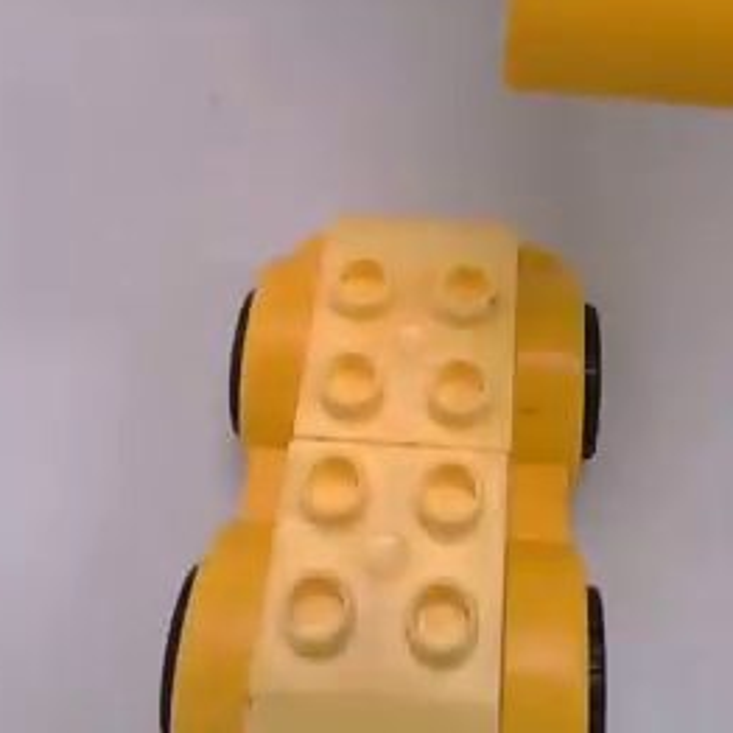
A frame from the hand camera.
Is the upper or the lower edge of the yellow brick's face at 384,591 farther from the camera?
upper
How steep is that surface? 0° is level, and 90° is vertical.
1 degree
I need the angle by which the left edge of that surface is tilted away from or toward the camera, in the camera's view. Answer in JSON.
{"direction": "away", "degrees": 4}
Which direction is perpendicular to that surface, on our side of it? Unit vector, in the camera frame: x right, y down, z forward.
x=-0.08, y=-0.45, z=-0.89
